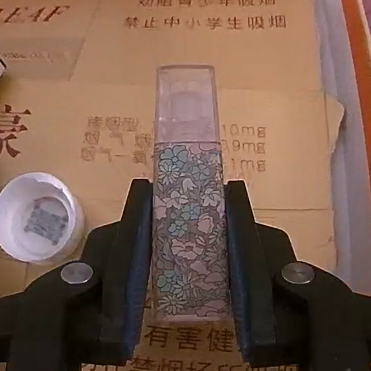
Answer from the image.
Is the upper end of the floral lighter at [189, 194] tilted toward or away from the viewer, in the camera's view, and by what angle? away from the viewer by 22°
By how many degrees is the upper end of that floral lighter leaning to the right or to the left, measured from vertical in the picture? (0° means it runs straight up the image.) to the left by 3°
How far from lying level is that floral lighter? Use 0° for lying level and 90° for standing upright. 1°
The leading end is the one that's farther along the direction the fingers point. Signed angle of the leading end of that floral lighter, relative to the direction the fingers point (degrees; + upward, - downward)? 40
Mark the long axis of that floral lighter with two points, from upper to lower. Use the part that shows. [182, 65] and [196, 322]
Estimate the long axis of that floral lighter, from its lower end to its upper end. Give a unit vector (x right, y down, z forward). x=-0.04, y=-0.93, z=0.36
